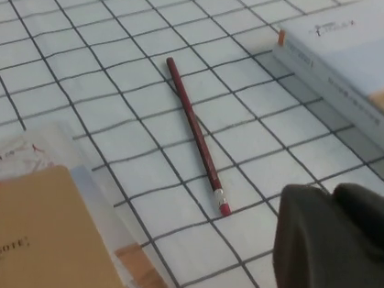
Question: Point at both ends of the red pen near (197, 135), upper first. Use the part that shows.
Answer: (169, 57) and (227, 215)

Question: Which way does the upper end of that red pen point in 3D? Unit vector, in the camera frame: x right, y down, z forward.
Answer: [-0.24, -0.71, 0.66]

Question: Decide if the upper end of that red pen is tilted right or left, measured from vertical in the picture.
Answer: Left

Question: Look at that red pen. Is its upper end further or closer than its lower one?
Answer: Further

